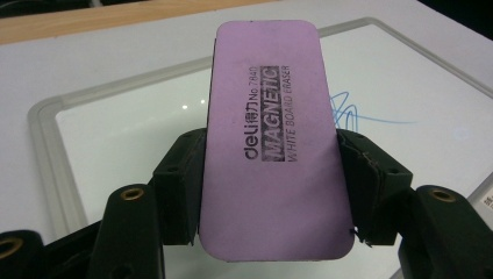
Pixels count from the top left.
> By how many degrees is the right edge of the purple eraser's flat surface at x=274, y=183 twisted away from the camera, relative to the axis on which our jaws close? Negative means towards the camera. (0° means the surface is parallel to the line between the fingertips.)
0
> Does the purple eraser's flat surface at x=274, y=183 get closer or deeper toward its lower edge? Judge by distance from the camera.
closer
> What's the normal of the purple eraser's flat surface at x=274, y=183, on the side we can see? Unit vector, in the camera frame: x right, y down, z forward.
(0.00, -0.31, -0.95)
